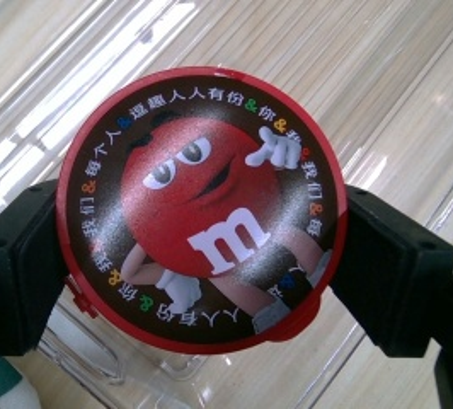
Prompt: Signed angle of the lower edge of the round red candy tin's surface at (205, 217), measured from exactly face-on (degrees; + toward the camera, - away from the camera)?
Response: 2

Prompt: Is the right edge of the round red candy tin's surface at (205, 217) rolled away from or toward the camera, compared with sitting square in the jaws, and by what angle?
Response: 1 degree away

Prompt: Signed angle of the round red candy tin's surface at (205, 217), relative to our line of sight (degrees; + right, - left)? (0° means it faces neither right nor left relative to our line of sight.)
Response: 6

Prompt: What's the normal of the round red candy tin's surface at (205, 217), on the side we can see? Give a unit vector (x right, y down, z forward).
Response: x=0.16, y=-0.07, z=-0.98

